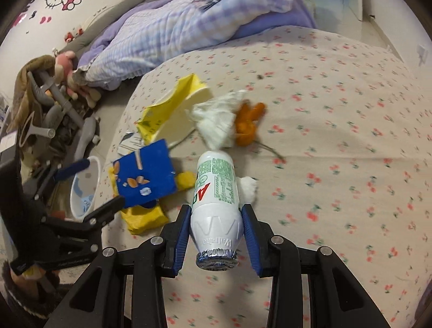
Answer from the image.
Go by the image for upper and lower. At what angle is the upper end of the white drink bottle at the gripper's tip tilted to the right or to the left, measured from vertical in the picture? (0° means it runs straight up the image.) 1 degree right
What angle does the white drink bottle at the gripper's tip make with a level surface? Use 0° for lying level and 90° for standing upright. 27 degrees
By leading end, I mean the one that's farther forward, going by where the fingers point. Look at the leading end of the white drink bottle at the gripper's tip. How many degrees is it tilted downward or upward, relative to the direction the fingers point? 24 degrees up
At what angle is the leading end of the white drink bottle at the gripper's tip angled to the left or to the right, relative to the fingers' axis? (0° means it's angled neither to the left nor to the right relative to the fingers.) 1 degree right
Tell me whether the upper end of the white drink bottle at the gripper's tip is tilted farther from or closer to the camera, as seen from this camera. farther
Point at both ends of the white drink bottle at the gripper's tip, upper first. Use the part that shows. (218, 150) and (216, 271)
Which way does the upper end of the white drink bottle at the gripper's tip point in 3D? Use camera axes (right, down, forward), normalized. (0.02, -0.62, 0.79)
